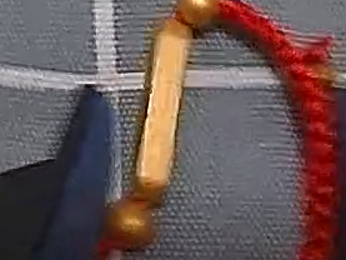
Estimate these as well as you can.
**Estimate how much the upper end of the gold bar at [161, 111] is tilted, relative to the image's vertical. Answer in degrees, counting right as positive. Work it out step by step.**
Ends: upper [175, 18]; lower [149, 205]
Result: 8

